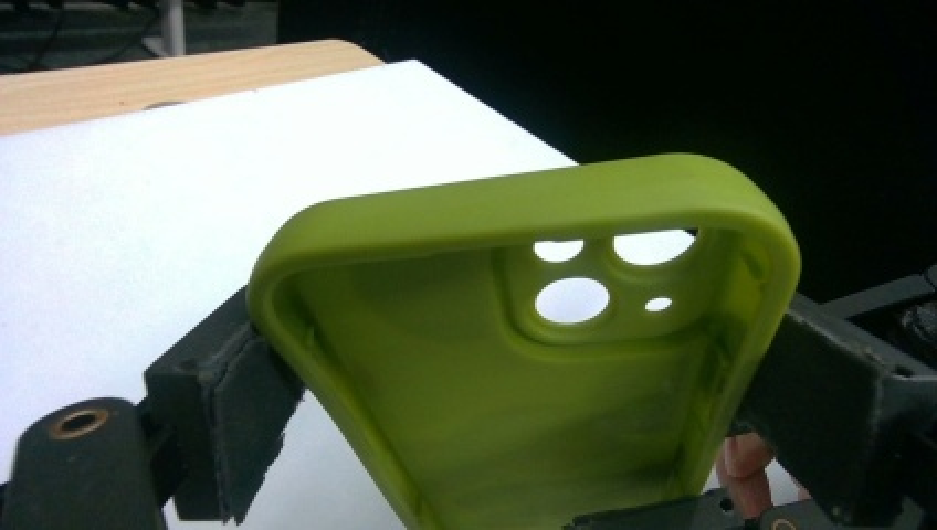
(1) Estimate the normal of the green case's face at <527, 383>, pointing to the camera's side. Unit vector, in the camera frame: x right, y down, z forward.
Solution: (0.01, 0.57, -0.82)
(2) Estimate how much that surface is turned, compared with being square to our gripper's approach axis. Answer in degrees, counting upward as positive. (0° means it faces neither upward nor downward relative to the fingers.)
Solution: -17
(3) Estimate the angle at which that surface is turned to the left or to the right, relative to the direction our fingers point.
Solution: 1 degree to the right
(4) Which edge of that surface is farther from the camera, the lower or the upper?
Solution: the lower edge
